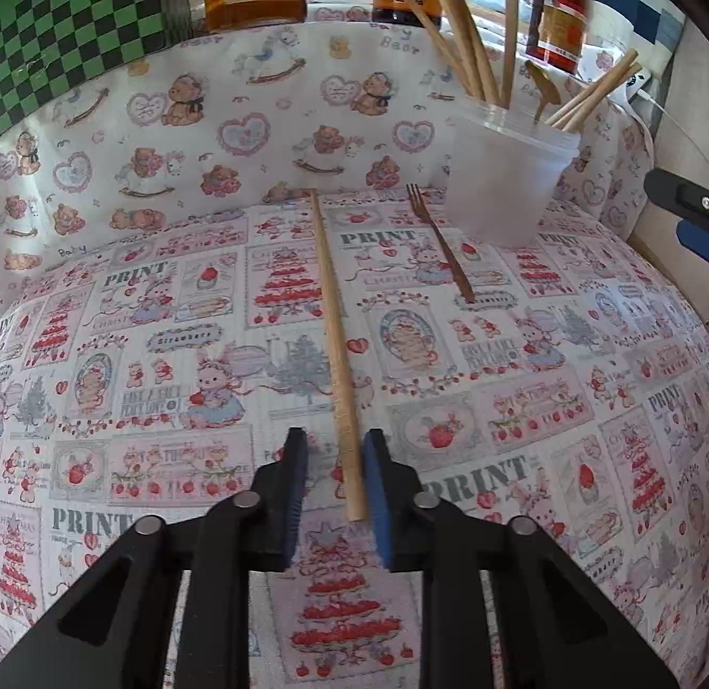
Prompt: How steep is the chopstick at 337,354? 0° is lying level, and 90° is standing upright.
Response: 0 degrees

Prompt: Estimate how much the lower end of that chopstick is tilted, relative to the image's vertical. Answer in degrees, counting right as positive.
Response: 8

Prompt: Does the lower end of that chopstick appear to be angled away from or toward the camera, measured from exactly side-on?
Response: Toward the camera

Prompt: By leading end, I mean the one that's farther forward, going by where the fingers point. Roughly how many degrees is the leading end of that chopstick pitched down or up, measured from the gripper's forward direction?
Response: Up by 40 degrees

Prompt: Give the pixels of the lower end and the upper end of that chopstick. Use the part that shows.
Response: 359,520 and 315,188

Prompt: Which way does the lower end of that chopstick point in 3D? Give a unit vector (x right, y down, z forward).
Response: [0.14, 0.80, -0.59]

